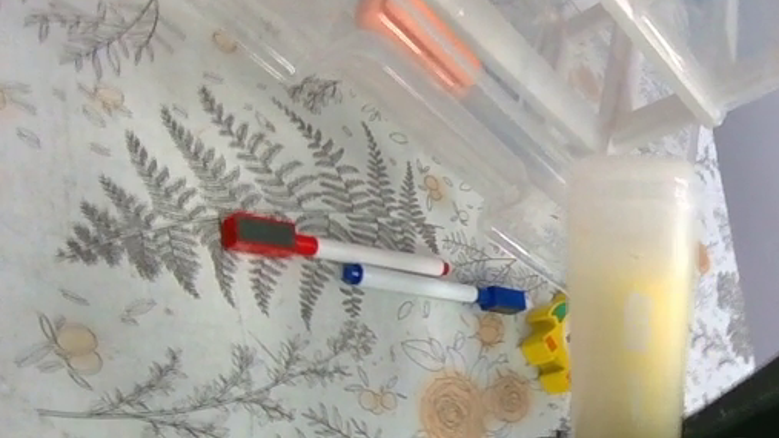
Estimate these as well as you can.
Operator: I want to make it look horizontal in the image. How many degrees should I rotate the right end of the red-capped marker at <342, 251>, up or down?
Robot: turn it up by 10°
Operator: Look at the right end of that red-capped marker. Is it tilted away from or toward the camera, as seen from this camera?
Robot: away from the camera
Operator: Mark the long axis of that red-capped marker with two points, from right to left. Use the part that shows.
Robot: <449, 270> and <221, 229>
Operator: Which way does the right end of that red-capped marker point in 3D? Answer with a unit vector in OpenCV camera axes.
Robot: x=0.79, y=0.17, z=0.59
